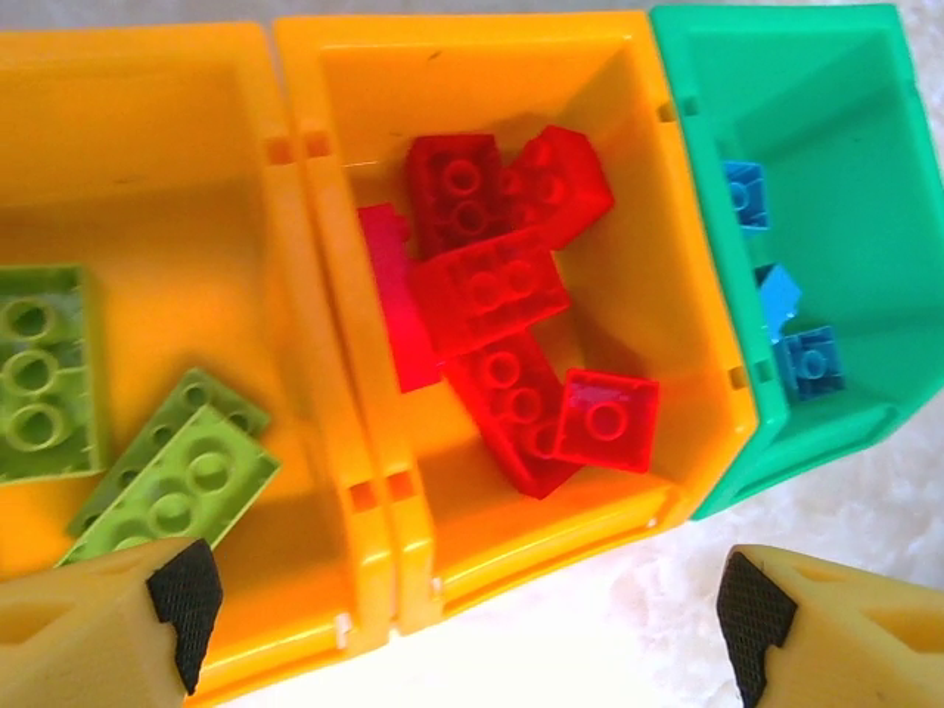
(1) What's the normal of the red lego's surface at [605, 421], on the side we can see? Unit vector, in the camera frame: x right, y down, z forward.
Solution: x=-0.16, y=-0.14, z=-0.98
